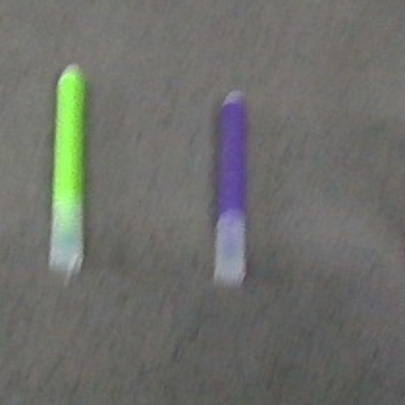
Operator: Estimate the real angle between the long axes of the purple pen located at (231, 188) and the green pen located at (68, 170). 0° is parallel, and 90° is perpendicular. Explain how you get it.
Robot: Ends: upper (233, 93); lower (229, 284)
Axis, lower to upper (right, down, forward): [0.04, -0.76, 0.64]
Other ends: upper (71, 66); lower (65, 274)
Other axis, lower to upper: [-0.09, -0.78, 0.62]
Result: 8°
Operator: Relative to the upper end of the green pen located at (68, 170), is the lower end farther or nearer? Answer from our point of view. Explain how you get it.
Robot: Ends: lower (65, 274); upper (71, 66)
Axis, upper to lower (right, down, forward): [0.09, 0.78, -0.62]
Result: Nearer
